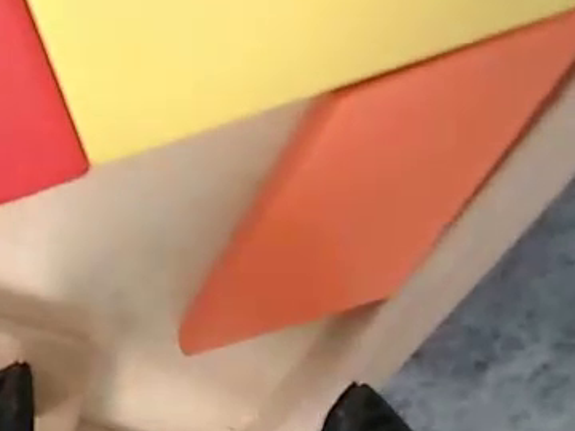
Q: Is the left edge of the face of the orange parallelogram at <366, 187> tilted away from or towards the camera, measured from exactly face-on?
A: towards the camera
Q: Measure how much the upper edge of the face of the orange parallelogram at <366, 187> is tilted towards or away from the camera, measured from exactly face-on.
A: 26° towards the camera
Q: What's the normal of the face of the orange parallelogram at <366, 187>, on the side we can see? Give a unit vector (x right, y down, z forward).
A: x=0.22, y=0.45, z=-0.86
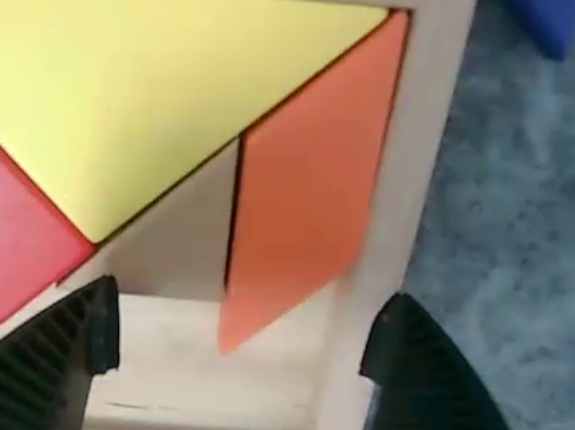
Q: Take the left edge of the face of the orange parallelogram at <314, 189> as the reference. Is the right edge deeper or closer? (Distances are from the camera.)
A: deeper
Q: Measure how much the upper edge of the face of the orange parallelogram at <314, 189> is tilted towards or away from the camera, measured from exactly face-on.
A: 21° towards the camera
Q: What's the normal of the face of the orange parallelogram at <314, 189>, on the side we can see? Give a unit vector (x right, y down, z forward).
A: x=0.18, y=0.38, z=-0.91
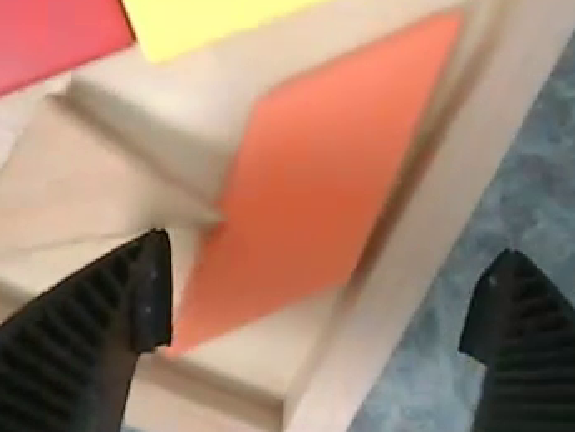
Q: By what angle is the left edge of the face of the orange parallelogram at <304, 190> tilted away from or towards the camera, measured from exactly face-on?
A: 6° towards the camera
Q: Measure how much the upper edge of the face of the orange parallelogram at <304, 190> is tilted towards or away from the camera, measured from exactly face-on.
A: 19° towards the camera
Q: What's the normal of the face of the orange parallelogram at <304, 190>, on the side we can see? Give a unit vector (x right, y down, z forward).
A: x=0.08, y=0.36, z=-0.93
